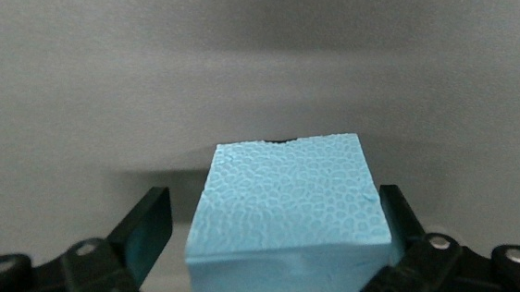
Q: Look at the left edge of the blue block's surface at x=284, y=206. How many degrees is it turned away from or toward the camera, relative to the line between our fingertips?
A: 2 degrees away
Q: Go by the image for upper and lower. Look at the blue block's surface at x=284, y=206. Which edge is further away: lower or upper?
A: upper
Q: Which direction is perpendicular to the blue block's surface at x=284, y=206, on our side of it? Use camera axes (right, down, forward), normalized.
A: [-0.10, -0.82, -0.57]
